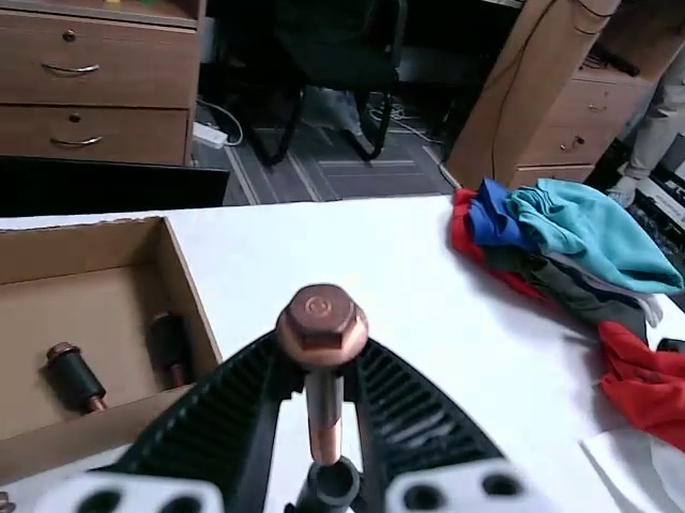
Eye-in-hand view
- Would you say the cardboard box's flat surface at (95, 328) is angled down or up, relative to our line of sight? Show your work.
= Normal (right, down, forward): (0.27, -0.70, -0.66)
Result: up
